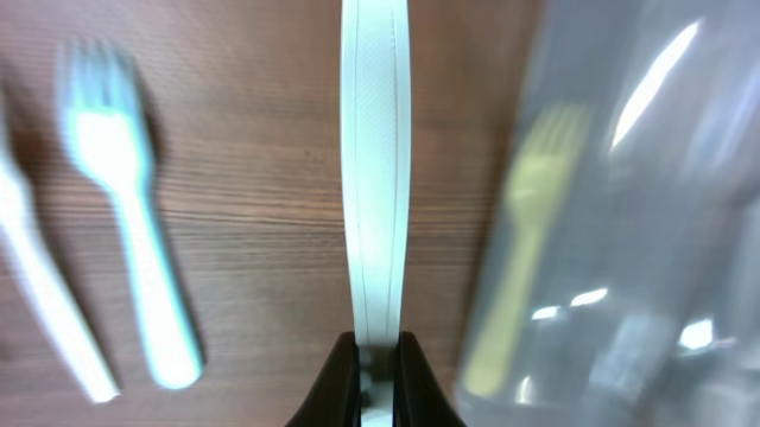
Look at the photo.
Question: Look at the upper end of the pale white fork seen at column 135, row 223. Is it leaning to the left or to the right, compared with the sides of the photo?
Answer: Left

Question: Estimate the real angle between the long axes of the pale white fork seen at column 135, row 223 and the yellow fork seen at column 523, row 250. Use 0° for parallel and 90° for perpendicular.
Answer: 9°

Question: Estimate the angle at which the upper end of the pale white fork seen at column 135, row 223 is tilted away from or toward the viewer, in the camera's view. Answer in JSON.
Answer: {"direction": "toward", "degrees": 24}

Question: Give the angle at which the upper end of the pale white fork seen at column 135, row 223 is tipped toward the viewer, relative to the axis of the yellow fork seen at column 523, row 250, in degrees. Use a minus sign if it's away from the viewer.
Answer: 0

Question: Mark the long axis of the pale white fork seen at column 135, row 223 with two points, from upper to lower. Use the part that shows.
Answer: column 86, row 40 and column 181, row 388

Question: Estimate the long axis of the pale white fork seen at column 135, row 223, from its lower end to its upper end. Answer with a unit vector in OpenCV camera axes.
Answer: [0.00, -0.92, -0.39]

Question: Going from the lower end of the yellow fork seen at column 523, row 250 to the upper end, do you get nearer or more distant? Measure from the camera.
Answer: Nearer

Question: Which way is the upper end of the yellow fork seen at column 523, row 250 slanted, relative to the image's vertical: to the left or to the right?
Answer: Right

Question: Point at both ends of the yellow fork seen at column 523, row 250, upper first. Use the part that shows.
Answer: column 563, row 102 and column 481, row 397

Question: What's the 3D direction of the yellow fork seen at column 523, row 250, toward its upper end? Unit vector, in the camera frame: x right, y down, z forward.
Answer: [0.13, -0.94, -0.32]

